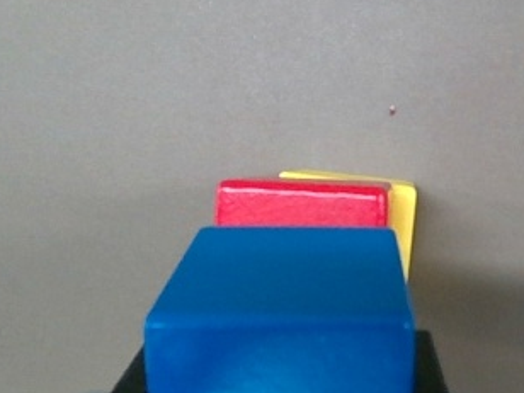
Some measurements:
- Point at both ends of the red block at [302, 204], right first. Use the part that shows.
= [388, 206] and [215, 202]
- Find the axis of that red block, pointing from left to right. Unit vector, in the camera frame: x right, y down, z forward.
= (0.98, 0.03, -0.21)
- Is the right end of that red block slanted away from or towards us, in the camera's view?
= Towards us.
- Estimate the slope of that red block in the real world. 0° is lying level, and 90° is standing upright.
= 0°.
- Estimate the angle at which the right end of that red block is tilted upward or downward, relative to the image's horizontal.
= Downward by 1°.
